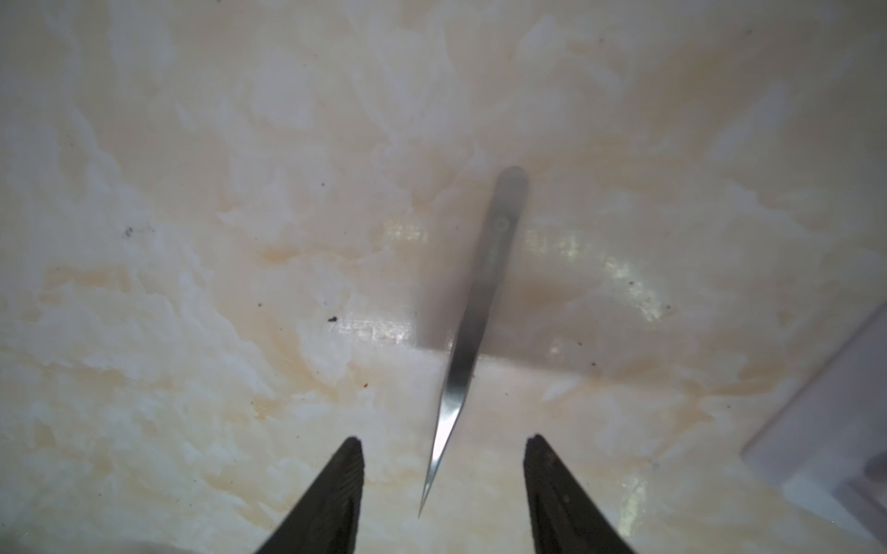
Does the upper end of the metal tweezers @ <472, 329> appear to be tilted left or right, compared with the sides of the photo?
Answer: right
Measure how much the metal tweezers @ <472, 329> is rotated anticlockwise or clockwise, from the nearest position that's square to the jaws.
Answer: clockwise by 13 degrees
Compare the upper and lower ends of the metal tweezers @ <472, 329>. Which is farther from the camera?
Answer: the lower end
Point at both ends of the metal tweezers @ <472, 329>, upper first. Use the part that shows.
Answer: <517, 166> and <420, 515>
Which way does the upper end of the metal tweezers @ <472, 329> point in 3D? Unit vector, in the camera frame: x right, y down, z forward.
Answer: (0.23, -0.92, -0.32)
